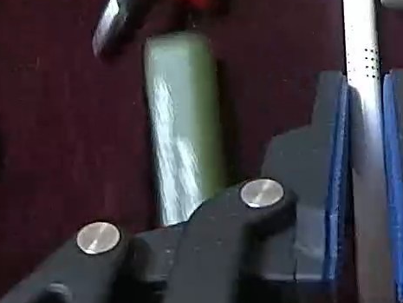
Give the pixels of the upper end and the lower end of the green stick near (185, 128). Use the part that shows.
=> (179, 31) and (195, 224)
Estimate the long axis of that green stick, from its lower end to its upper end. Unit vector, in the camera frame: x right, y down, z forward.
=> [-0.07, -0.95, 0.31]
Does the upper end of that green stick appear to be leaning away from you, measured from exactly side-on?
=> Yes
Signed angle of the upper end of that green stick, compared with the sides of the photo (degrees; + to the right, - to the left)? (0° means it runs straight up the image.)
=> -5
